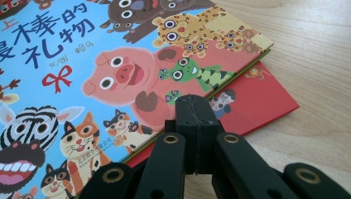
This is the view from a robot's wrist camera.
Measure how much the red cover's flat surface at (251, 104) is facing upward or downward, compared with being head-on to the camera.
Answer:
Upward by 23°.
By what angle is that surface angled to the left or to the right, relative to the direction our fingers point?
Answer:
To the left by 13°.
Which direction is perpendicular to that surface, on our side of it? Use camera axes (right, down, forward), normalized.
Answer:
(-0.16, -0.41, -0.90)
